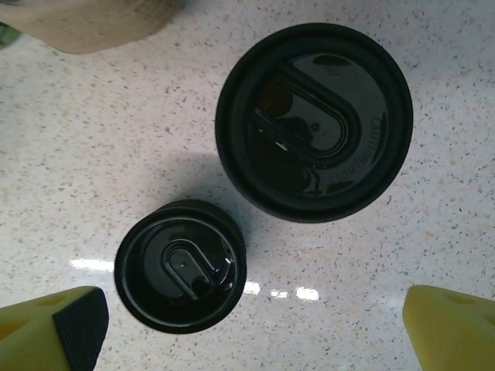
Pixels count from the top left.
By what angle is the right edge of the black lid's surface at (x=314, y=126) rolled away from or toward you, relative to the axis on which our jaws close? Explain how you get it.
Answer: Normal (right, down, forward): (-0.02, 0.12, -0.99)
Line between the fingertips: (1.00, -0.01, -0.01)
Result: 0 degrees
